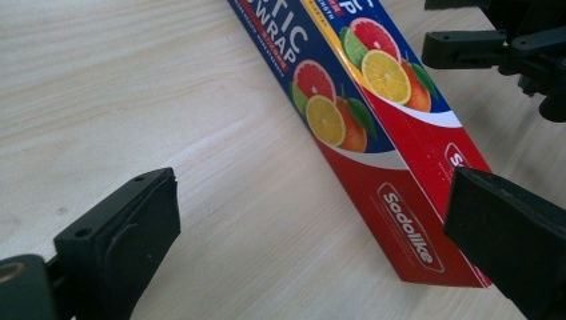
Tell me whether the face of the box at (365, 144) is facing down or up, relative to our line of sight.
Down
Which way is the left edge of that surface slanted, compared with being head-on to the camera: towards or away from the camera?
Away from the camera
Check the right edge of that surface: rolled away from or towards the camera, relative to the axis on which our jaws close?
Towards the camera
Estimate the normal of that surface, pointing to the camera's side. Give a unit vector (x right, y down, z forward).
x=-0.73, y=0.39, z=-0.55
